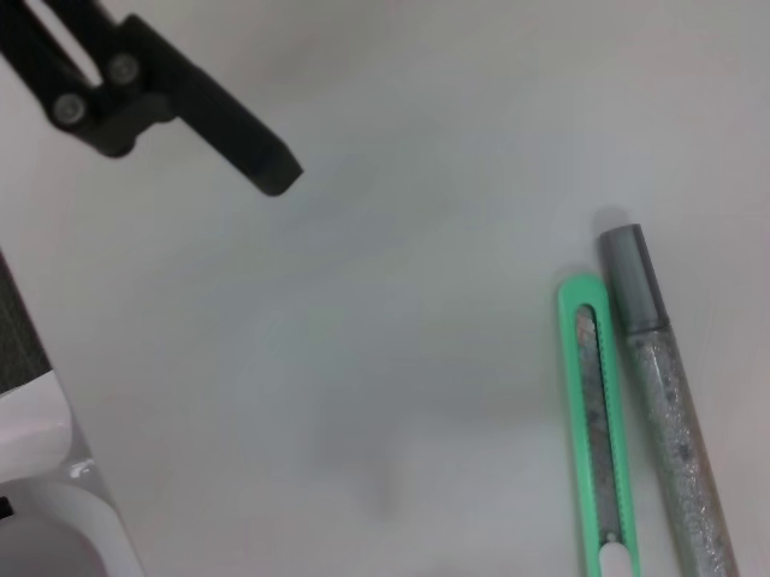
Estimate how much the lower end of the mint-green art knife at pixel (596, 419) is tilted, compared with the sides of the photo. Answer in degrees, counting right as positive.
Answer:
6
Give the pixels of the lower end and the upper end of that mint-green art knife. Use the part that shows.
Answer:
(613, 576) and (581, 275)
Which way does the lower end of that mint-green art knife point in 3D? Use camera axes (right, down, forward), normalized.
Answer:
[0.07, 0.99, -0.12]
